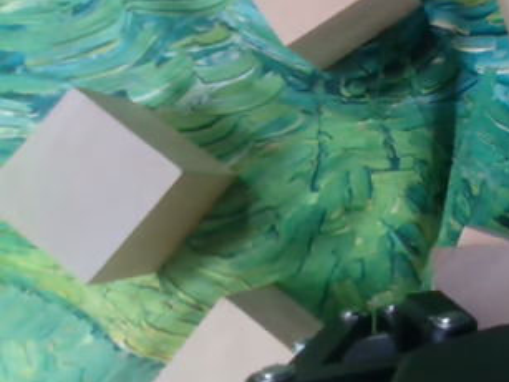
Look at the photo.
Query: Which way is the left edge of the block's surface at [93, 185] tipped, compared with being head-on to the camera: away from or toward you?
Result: Away.
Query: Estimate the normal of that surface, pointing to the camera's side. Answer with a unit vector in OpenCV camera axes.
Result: [-0.32, -0.03, -0.95]
